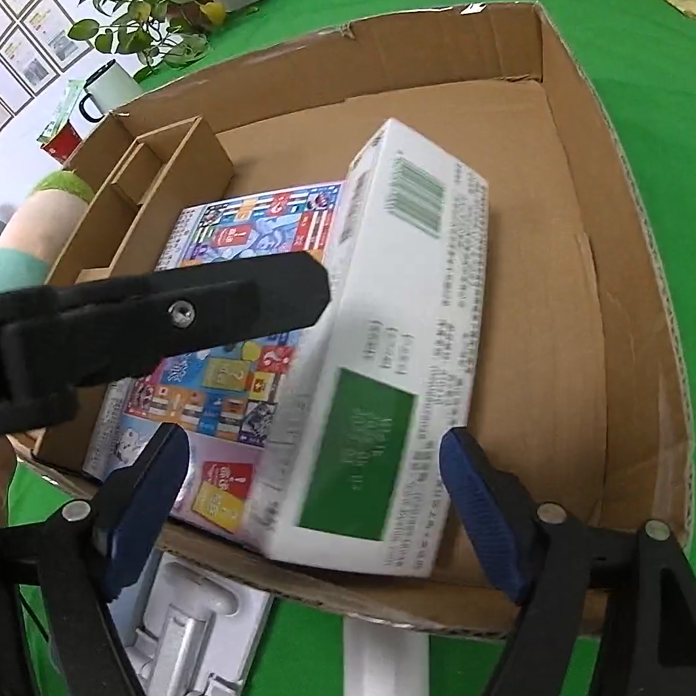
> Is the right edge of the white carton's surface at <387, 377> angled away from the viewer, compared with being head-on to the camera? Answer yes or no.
yes
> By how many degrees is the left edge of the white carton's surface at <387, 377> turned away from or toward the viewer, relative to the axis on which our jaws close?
18° toward the viewer
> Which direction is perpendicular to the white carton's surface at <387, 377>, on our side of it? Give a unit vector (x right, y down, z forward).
x=0.39, y=-0.19, z=-0.90
